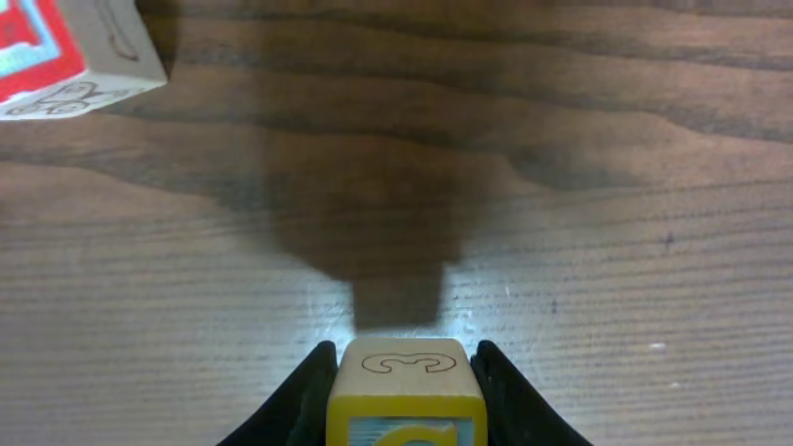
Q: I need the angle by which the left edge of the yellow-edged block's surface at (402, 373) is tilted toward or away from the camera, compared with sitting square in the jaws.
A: 1° away from the camera
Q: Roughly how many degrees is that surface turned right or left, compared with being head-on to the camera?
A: 0°
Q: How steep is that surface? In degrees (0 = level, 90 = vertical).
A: 81°
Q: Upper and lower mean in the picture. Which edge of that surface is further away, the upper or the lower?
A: The upper edge
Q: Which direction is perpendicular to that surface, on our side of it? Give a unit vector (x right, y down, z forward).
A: [0.00, -0.99, -0.14]
